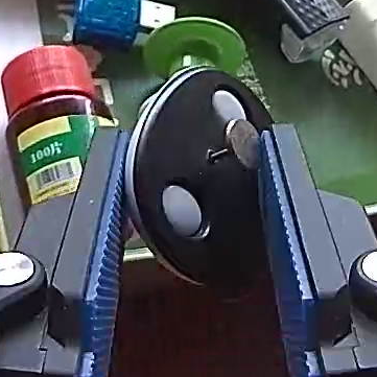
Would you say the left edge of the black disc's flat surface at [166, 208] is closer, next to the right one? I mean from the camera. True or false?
True
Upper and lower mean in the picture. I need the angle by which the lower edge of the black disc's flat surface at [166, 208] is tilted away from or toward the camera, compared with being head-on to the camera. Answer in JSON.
{"direction": "none", "degrees": 0}
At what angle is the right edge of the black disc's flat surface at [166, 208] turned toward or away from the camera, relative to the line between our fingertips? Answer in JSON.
{"direction": "away", "degrees": 29}
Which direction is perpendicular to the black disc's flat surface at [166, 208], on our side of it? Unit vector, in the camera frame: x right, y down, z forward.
(0.50, -0.04, -0.87)
